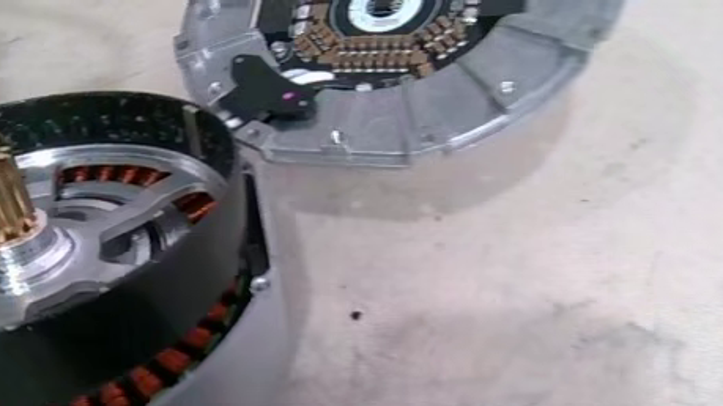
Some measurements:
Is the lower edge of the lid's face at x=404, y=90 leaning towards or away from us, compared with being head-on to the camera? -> towards
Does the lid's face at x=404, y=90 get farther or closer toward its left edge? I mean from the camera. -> farther
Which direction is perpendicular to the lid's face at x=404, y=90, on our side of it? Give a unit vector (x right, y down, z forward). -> x=-0.12, y=-0.70, z=-0.70
